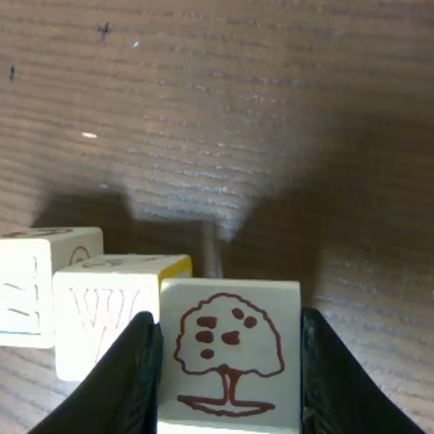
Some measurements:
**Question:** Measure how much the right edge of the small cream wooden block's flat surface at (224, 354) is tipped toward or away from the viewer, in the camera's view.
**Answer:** 5° toward

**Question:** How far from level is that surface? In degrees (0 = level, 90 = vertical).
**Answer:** 19°

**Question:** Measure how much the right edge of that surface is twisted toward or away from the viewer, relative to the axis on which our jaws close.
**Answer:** 5° toward

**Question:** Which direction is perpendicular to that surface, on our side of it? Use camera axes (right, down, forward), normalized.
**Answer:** (-0.10, -0.23, -0.97)

